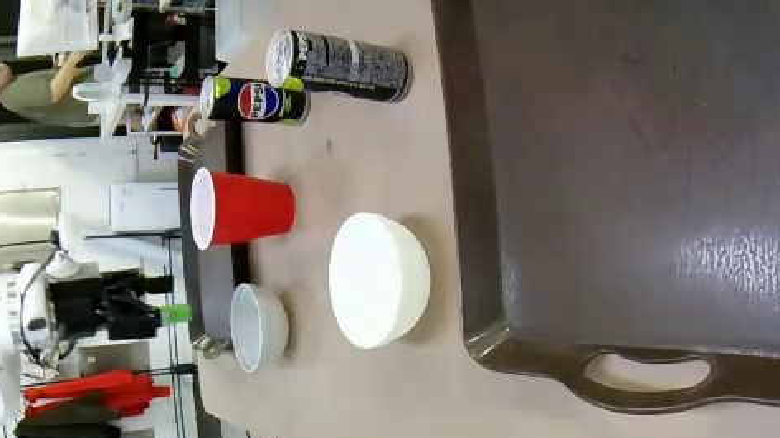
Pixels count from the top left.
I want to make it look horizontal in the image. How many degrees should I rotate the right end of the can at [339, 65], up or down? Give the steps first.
Ends: right [411, 81]; left [267, 52]
Result: turn it up by 12°

